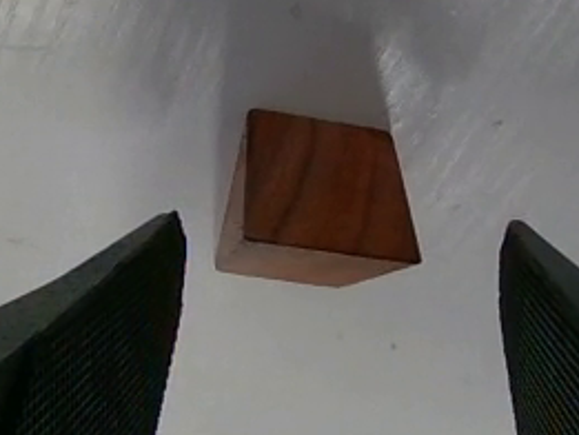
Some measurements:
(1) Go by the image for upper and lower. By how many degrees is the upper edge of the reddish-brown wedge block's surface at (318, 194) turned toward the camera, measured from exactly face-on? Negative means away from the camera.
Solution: -42
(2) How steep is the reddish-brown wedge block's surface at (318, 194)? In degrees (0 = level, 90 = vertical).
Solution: 78 deg
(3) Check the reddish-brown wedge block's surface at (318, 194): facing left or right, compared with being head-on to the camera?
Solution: right
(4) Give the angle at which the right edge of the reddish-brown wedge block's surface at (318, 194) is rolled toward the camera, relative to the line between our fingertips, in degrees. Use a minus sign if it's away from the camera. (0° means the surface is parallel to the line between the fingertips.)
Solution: -12
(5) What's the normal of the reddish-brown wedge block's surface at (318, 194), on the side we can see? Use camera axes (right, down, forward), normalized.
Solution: x=0.15, y=-0.64, z=-0.76
